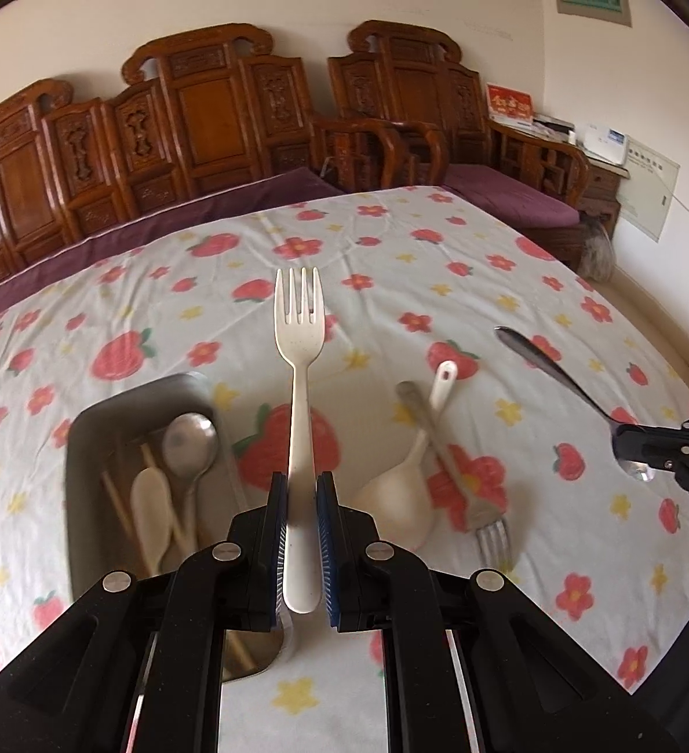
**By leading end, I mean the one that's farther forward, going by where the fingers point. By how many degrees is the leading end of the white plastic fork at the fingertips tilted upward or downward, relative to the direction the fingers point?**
Upward by 41 degrees.

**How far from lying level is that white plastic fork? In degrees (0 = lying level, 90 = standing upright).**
6 degrees.

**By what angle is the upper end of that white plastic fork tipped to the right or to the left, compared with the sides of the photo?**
To the left by 1 degree.

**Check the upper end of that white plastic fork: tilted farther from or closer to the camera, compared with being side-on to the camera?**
Farther from the camera.

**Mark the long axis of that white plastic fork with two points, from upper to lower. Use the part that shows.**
300,267 and 304,613

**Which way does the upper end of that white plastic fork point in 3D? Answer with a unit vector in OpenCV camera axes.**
[-0.08, -0.80, 0.59]

